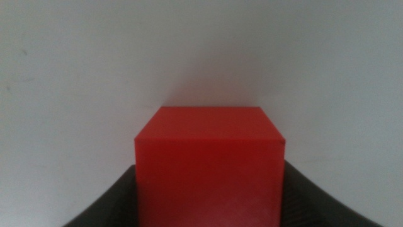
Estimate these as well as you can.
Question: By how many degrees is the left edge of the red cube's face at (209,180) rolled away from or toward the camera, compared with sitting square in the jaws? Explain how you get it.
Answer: Normal (right, down, forward): (0.00, 0.15, -0.99)
Line between the fingertips: (1.00, -0.04, -0.01)
Result: 0°

